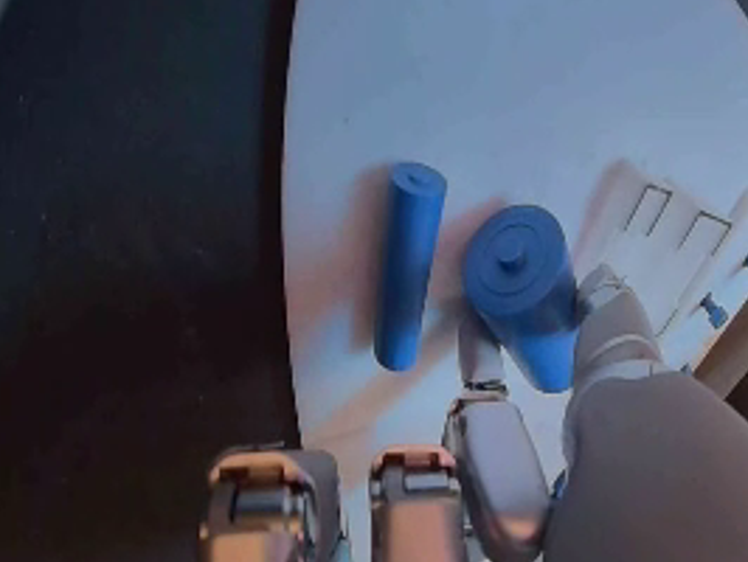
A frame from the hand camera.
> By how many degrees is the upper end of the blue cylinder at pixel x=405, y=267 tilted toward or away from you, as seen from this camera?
37° toward me
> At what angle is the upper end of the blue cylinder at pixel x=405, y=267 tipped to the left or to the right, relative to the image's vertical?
8° to the right
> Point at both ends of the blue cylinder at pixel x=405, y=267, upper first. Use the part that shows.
x=422, y=164 and x=393, y=370
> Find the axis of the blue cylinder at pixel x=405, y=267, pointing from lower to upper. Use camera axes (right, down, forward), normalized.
x=0.07, y=-0.80, z=-0.60
